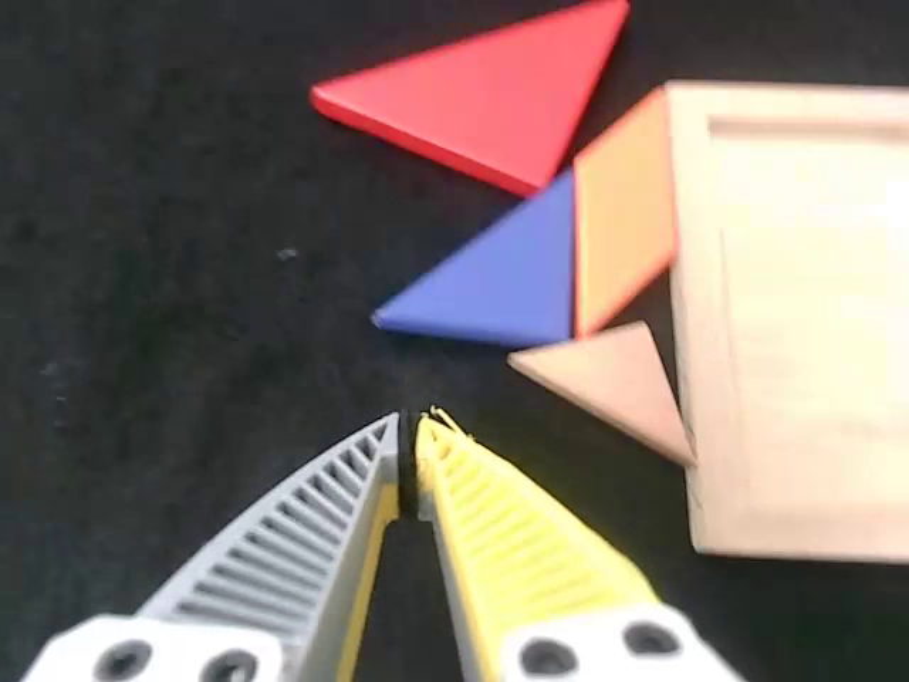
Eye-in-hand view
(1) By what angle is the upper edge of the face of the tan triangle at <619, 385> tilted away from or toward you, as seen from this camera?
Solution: Away by 11°
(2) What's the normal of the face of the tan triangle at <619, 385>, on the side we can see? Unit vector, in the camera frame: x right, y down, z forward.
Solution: (0.01, -0.25, -0.97)
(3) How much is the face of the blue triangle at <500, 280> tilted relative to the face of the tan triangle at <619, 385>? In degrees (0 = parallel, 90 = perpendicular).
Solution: 3°
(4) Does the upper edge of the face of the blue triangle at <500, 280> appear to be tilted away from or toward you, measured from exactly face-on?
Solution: Away
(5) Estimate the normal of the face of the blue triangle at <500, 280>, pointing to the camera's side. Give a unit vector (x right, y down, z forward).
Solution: (0.05, -0.28, -0.96)
